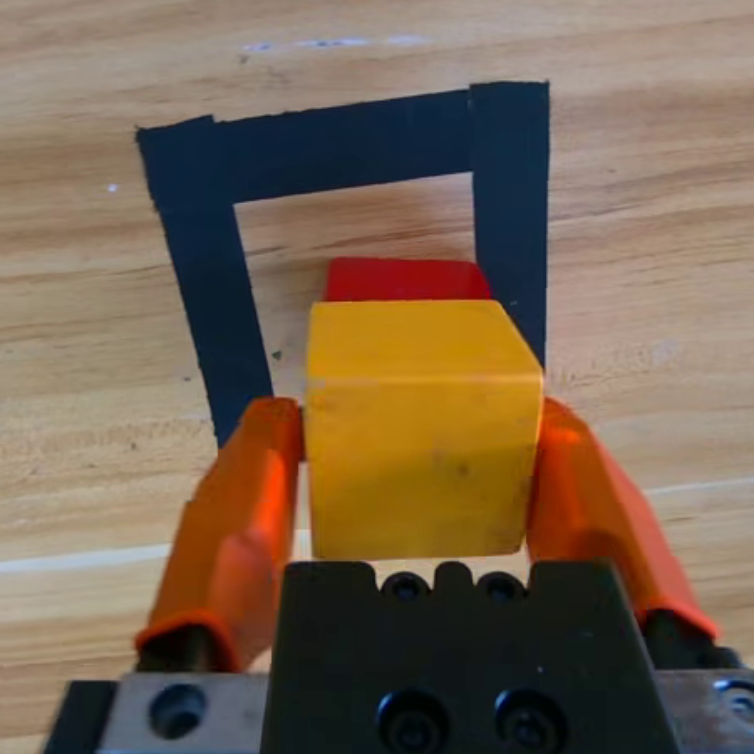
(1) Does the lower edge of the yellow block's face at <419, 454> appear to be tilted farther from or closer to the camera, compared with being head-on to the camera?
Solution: Farther.
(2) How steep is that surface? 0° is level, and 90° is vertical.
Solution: 1 degree.
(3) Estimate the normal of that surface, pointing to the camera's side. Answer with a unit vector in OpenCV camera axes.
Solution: (0.05, 0.46, -0.89)
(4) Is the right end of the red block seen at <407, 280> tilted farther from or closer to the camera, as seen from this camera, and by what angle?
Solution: Farther by 7 degrees.
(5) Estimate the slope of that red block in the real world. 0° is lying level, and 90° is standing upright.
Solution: 1 degree.
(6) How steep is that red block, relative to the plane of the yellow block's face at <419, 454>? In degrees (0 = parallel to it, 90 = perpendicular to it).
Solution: 0 degrees.
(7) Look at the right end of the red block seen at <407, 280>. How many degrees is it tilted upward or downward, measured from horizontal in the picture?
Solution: Down by 1 degree.
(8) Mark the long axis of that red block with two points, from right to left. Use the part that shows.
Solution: <490, 282> and <324, 278>
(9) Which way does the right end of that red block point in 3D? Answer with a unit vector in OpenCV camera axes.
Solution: (1.00, 0.01, 0.07)
